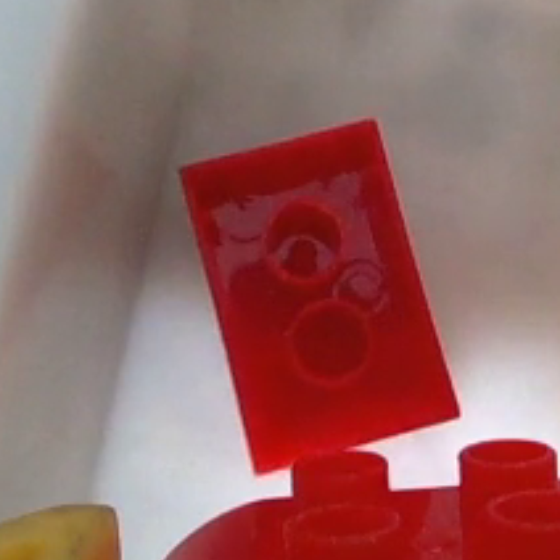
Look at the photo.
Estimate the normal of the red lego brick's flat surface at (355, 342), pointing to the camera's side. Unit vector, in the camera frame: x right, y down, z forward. [0.00, -0.10, -0.99]
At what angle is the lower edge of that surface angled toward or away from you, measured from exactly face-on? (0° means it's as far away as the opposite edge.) Toward by 3 deg.
